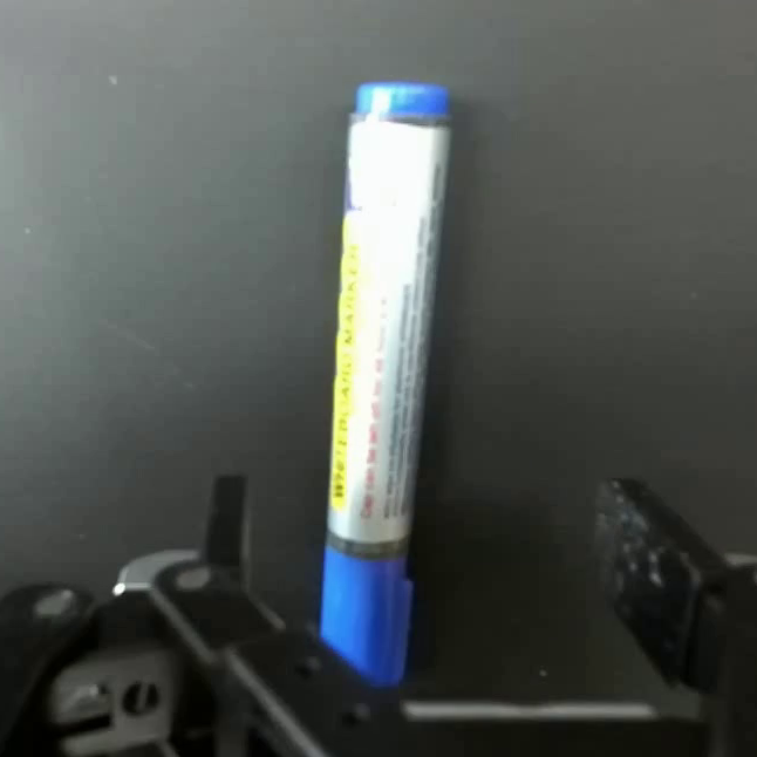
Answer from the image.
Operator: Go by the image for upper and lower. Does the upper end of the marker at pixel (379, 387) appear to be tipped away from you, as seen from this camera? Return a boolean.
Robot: false
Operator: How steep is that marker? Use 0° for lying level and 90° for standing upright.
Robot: 0 deg
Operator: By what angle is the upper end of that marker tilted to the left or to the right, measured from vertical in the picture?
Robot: right by 4 deg
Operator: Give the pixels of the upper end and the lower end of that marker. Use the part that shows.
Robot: (402, 82) and (357, 682)
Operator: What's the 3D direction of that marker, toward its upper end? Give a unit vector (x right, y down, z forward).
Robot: x=0.07, y=-0.96, z=-0.26
